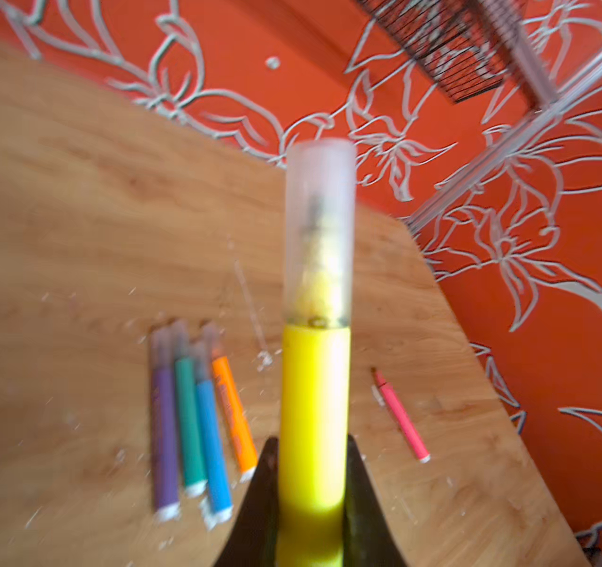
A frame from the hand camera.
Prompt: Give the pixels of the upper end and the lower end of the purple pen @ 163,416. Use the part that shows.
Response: 158,328 and 168,519

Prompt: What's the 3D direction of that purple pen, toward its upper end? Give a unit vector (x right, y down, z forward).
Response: (-0.28, -0.82, 0.50)

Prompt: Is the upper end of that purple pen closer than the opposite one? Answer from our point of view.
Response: no

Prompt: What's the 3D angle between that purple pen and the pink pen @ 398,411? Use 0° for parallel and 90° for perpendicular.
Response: 16°

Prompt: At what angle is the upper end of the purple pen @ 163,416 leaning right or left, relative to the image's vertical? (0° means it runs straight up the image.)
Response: 3° left

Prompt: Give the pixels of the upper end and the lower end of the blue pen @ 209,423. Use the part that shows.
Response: 197,340 and 223,522

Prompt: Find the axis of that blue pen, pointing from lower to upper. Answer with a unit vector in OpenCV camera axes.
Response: (-0.30, -0.83, 0.47)

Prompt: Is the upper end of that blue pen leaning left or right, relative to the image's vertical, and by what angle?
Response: 8° left

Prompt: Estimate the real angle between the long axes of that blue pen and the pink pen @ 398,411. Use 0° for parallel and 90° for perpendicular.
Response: 14°

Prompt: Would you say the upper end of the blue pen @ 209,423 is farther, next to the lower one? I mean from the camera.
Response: yes

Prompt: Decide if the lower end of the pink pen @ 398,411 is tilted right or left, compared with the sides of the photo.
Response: right

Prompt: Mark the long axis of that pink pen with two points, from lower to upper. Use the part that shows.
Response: 427,461 and 373,368

